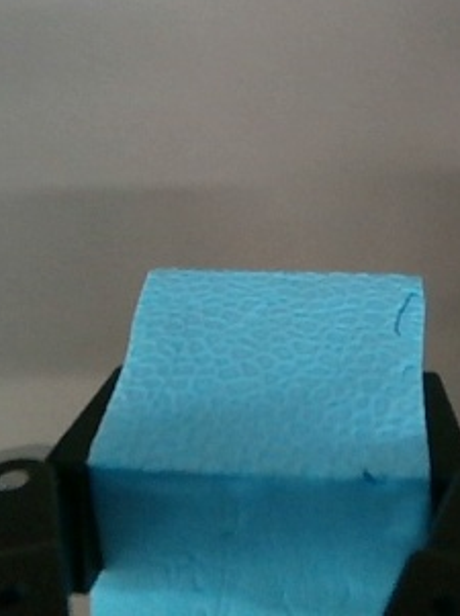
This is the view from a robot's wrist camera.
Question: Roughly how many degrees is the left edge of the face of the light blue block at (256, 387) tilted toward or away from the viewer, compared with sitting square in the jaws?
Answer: 2 deg toward the viewer

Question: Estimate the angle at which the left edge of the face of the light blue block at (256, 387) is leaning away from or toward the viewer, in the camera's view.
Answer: 3 deg away from the viewer

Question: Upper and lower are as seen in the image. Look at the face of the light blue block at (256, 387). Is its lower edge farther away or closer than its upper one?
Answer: closer

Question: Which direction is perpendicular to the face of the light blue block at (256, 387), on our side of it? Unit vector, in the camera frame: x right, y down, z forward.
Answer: x=-0.05, y=-0.76, z=-0.65

